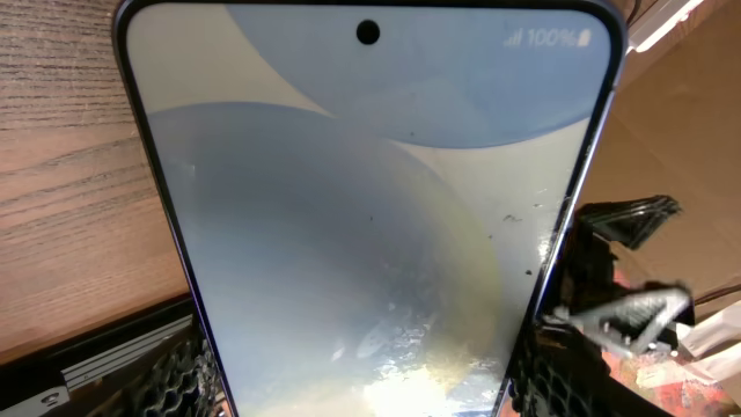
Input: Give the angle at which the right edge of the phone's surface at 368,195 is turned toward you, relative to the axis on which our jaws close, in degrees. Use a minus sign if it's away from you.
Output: -1
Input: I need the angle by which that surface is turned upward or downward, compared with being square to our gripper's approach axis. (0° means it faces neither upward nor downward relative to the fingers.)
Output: 4° down
